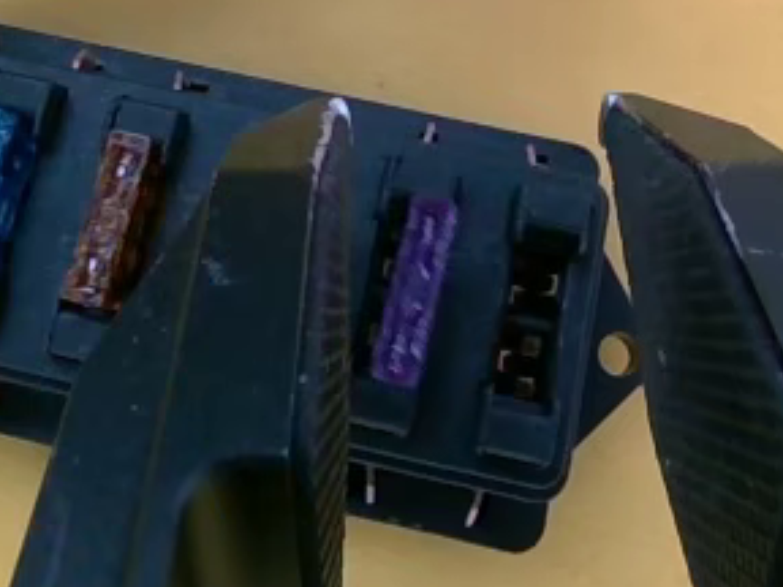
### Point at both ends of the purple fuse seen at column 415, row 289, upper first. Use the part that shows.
column 436, row 196 and column 393, row 384

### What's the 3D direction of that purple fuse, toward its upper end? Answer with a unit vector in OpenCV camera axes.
(0.23, -0.96, 0.18)

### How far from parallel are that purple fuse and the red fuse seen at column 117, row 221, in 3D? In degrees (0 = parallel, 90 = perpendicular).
5 degrees.

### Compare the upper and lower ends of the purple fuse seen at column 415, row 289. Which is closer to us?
Lower.

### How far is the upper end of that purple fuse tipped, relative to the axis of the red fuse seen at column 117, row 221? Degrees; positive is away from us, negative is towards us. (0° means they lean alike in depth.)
2

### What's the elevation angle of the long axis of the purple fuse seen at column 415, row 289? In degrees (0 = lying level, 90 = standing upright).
6 degrees.

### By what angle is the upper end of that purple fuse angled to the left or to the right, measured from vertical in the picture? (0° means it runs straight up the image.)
Right by 13 degrees.

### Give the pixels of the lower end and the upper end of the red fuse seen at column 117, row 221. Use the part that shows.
column 94, row 311 and column 139, row 134

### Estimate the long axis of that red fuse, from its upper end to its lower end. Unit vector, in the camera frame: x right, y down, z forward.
(-0.16, 0.98, -0.14)

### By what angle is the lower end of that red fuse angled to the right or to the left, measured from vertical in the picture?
Left by 14 degrees.

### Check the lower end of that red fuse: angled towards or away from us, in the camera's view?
Towards.

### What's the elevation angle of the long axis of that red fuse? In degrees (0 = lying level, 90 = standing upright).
4 degrees.

